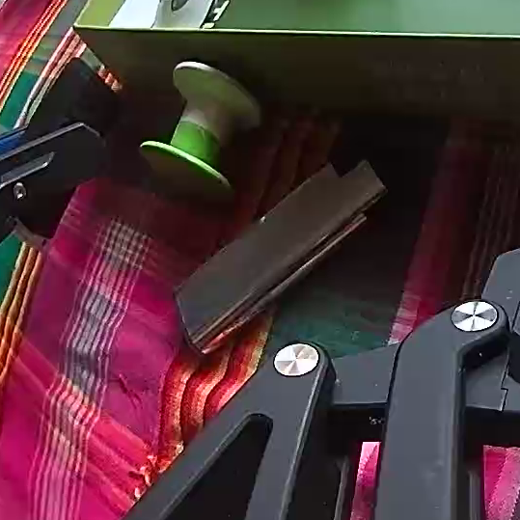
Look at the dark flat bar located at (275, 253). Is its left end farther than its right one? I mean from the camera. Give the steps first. Ends: left (181, 339); right (373, 168)
Axis, right to left (right, down, forward): [-0.73, 0.62, 0.29]
Result: Yes
